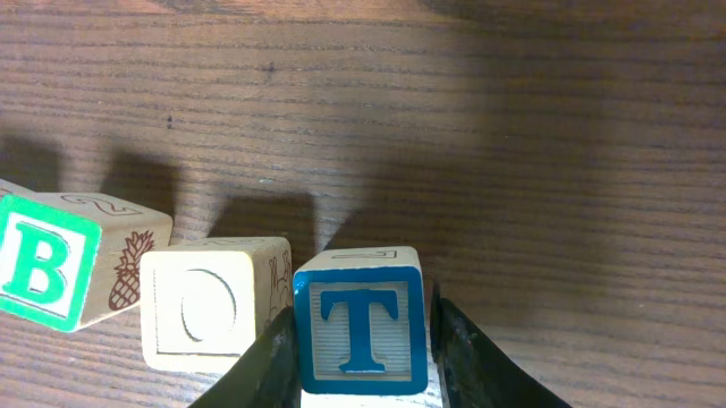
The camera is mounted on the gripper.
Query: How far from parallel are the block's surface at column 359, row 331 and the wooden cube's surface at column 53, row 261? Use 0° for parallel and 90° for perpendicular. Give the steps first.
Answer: Normal (right, down, forward): [-0.05, -0.03, -1.00]
Other normal: [-0.06, 0.02, -1.00]
Result: 3 degrees.
